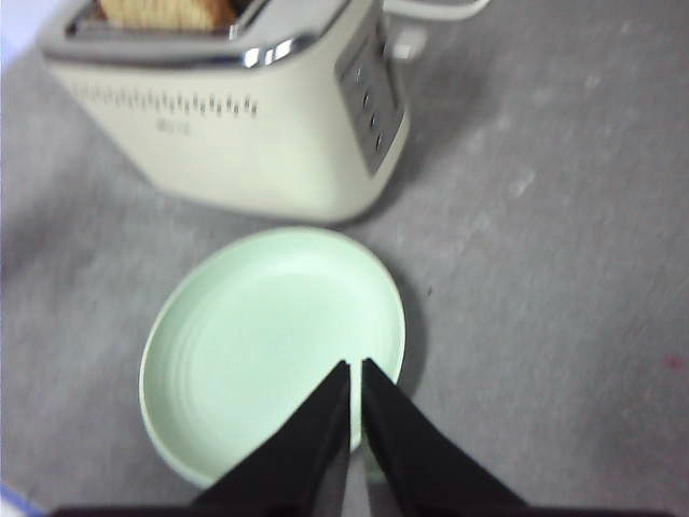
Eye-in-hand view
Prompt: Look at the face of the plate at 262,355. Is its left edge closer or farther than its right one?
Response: Farther

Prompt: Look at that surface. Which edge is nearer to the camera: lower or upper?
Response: The lower edge

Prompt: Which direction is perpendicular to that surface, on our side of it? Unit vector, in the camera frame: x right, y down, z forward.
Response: x=-0.22, y=-0.53, z=-0.82

